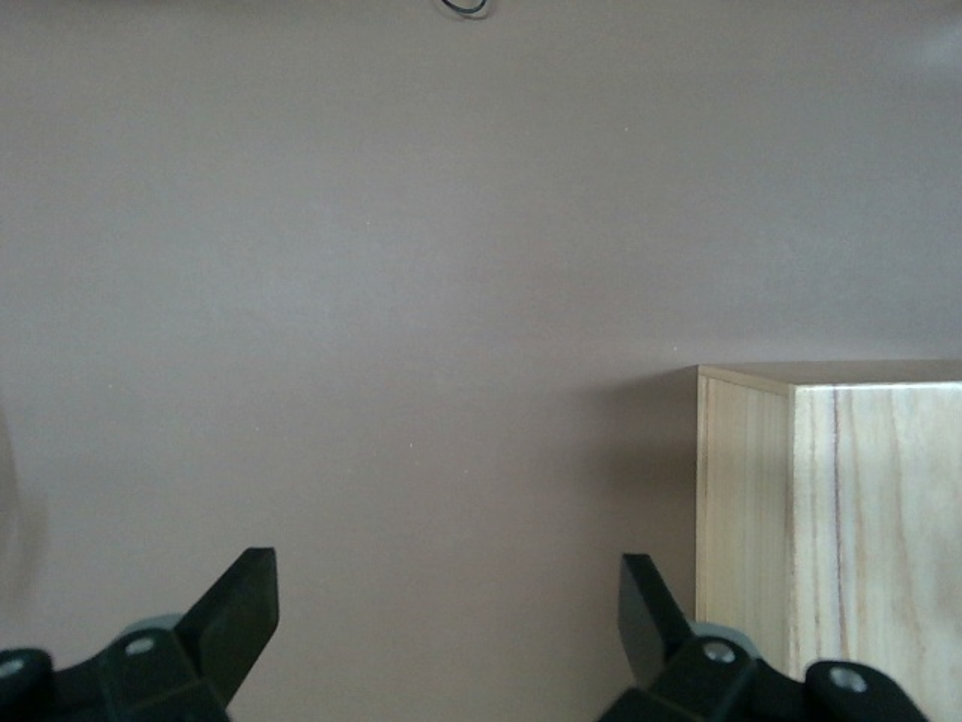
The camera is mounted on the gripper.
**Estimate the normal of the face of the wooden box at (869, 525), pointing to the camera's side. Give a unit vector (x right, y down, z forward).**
[-0.06, 0.06, -1.00]

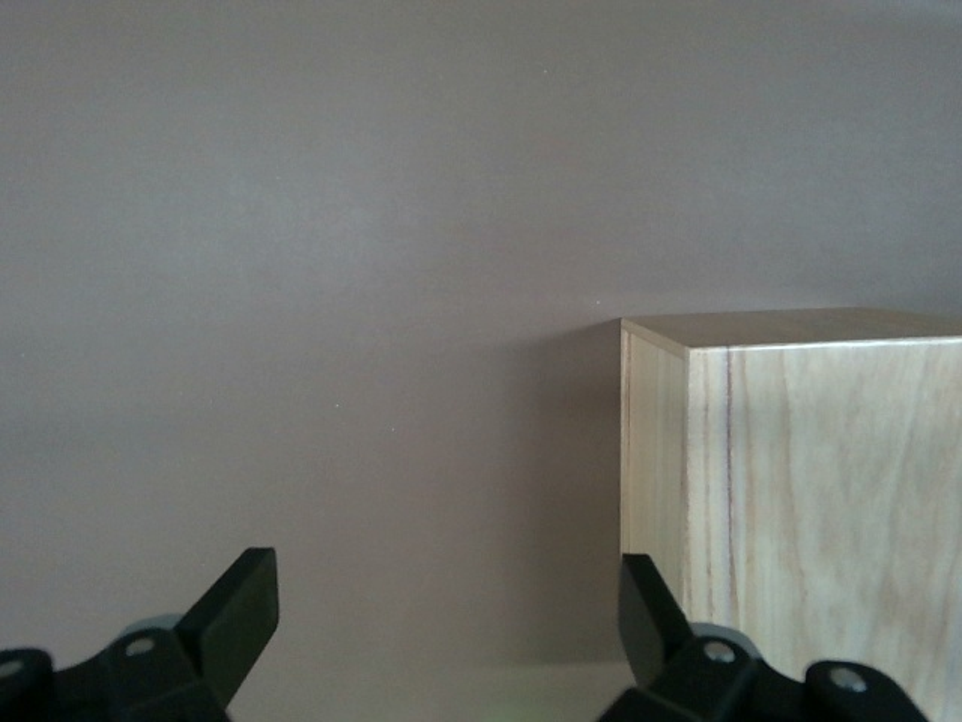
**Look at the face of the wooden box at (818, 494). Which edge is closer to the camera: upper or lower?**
the upper edge

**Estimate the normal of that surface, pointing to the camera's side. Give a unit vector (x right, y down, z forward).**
[-0.01, 0.17, -0.99]

